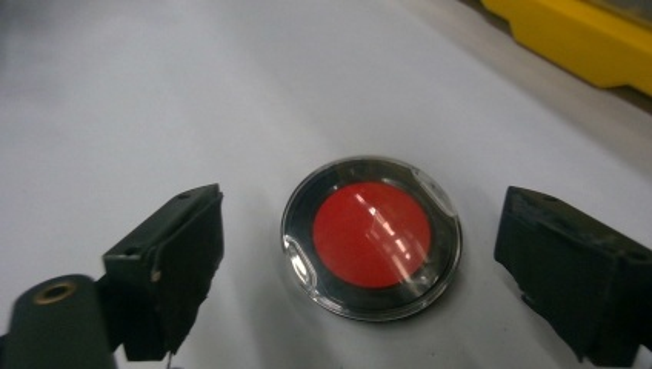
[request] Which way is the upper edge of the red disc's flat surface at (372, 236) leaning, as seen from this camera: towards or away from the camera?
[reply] away from the camera
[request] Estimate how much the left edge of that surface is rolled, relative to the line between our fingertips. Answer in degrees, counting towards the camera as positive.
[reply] -5
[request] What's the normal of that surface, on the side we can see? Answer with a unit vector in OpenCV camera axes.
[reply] [-0.08, -0.54, -0.84]
